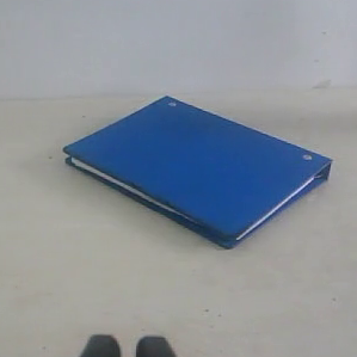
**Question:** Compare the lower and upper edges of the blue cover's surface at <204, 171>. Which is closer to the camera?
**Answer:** Lower.

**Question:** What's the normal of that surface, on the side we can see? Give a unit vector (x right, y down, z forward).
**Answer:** x=0.04, y=-0.86, z=-0.51

